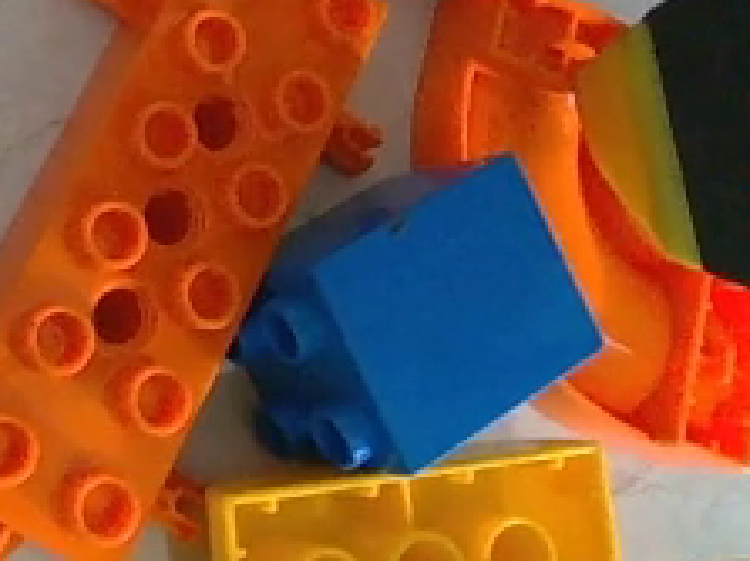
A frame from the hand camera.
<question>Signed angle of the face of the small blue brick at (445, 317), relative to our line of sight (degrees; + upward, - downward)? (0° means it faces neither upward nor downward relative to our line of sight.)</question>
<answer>4</answer>
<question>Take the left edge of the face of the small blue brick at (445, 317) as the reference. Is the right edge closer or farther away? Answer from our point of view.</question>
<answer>Farther away.</answer>
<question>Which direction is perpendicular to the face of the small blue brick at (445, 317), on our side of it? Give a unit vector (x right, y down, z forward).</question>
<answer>x=0.54, y=-0.09, z=-0.84</answer>
